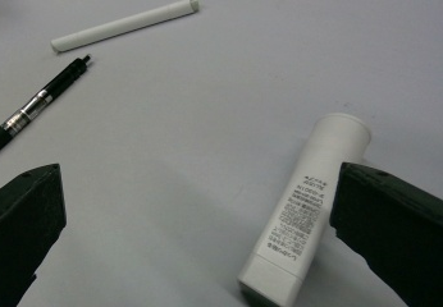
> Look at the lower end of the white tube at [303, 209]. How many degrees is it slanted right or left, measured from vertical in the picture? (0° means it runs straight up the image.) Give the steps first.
Ends: lower [261, 303]; upper [345, 114]
Result: Left by 24 deg
